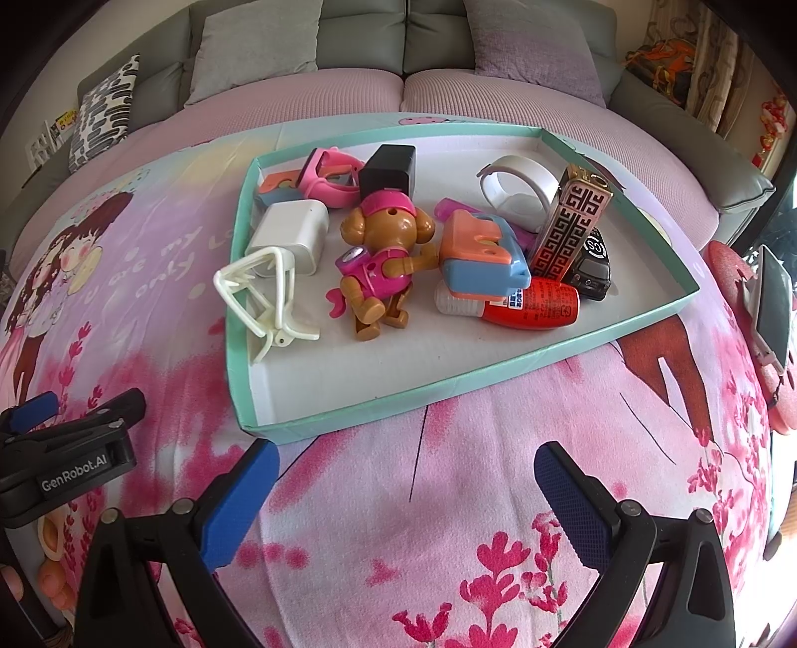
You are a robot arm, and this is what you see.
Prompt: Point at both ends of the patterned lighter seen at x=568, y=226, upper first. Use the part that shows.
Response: x=595, y=172 and x=539, y=280

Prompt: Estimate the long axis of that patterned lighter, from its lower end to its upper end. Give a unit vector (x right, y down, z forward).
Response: (0.00, -0.52, -0.86)

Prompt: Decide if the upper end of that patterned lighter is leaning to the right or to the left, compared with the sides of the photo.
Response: Right

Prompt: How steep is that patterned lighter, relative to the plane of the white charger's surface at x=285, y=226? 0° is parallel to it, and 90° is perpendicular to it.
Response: 89°

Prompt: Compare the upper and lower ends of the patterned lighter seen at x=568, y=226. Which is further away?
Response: Lower

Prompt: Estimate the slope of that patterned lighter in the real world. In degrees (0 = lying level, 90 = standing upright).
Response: 89°

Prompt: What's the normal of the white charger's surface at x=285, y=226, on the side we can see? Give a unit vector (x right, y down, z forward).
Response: (0.01, -0.51, -0.86)

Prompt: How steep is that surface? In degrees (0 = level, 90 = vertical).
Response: 2°

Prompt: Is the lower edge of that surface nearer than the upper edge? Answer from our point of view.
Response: Yes

